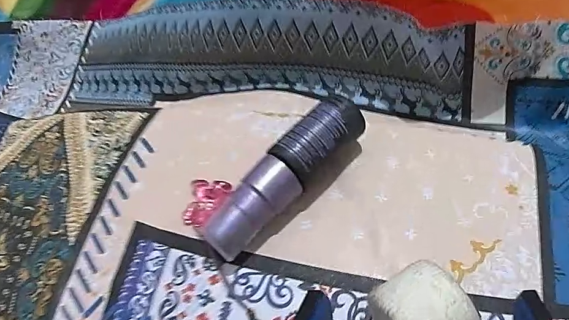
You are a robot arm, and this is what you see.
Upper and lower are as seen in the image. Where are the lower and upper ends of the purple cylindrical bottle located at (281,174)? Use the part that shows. (215,250) and (352,102)
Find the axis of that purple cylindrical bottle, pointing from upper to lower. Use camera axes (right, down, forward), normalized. x=-0.68, y=0.70, z=-0.22
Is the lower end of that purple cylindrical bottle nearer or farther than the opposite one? nearer
